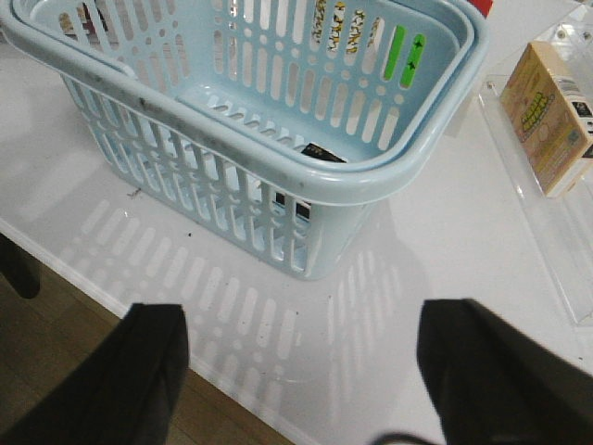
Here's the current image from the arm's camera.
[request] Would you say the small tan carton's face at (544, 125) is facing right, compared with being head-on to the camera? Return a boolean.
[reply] False
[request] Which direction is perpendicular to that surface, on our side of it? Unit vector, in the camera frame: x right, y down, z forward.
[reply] x=-0.99, y=-0.01, z=-0.11
